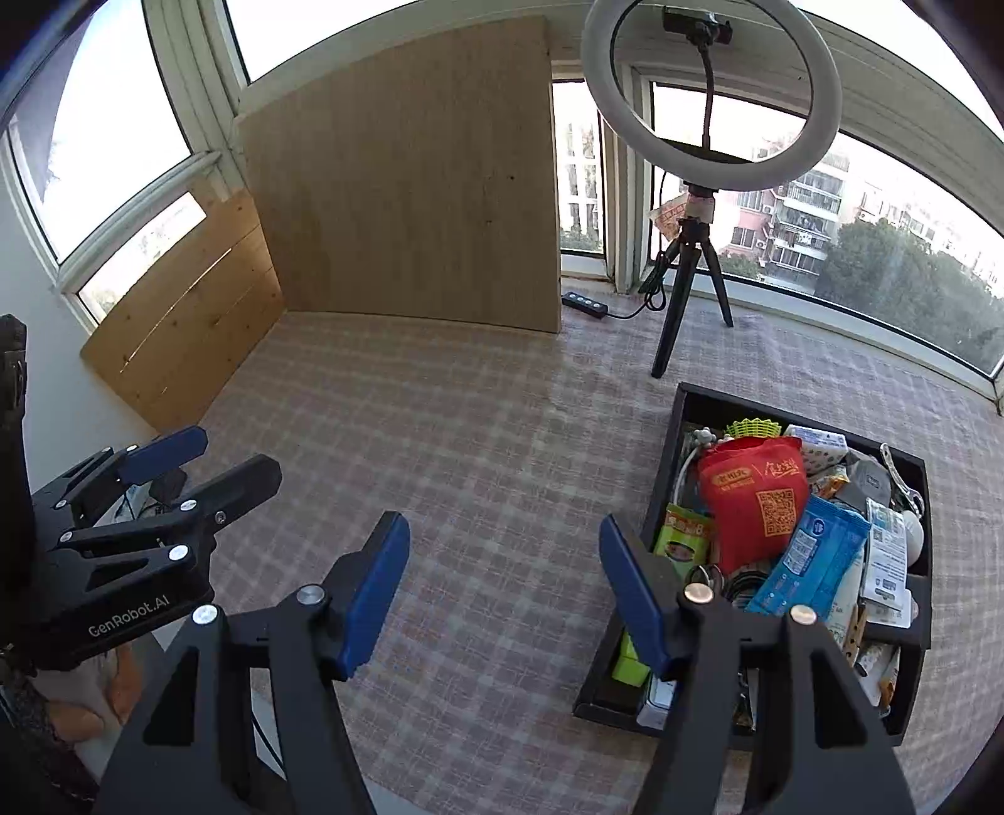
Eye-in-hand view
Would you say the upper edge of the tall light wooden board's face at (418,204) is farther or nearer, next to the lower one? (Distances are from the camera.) nearer
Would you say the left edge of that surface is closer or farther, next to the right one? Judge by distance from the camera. farther
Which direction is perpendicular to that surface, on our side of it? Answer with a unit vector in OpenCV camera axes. [-0.37, 0.63, -0.68]
